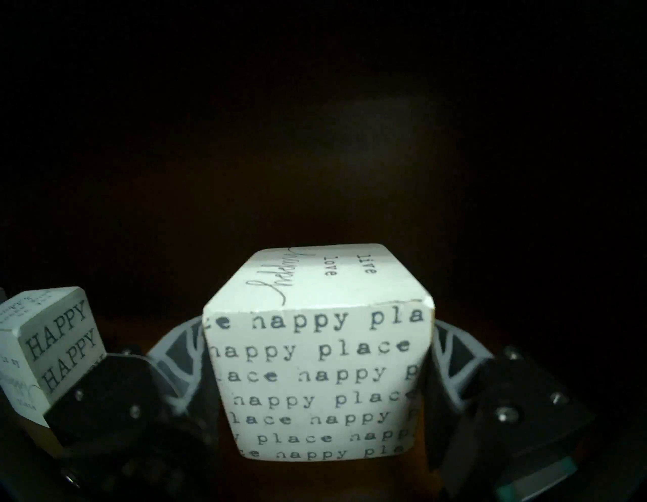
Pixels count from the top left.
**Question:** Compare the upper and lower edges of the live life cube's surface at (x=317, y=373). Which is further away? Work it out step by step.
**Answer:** Normal (right, down, forward): [0.00, 0.21, -0.98]
Result: Lower

